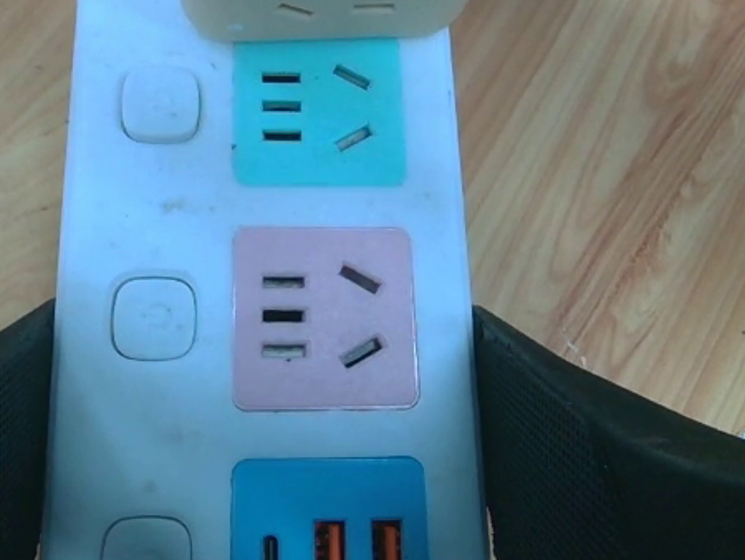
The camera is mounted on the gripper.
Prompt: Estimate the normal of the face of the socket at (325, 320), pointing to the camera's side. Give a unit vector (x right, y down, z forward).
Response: x=0.18, y=-0.20, z=-0.96

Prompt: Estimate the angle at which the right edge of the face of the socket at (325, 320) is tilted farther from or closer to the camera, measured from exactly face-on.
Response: Farther from the camera by 7°

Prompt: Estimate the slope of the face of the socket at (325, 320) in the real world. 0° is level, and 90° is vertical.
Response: 1°

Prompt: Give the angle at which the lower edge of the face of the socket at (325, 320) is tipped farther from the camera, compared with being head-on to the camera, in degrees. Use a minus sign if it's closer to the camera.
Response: -8

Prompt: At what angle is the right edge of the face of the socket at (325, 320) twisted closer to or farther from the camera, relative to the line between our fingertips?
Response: Farther from the camera by 3°

